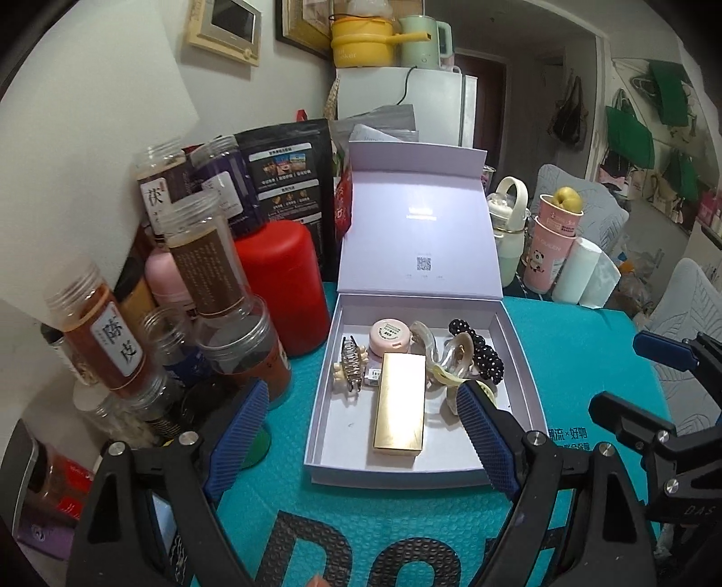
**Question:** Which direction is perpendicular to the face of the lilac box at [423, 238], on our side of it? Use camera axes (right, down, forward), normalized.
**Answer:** (-0.06, -0.36, -0.93)

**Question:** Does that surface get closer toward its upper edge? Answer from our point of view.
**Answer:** No.

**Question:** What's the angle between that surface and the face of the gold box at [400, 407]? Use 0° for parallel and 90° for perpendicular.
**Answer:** 20°.

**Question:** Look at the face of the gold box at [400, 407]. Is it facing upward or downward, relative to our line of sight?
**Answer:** Up.

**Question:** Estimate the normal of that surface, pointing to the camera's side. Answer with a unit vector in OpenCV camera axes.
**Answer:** (-0.02, -0.65, -0.76)

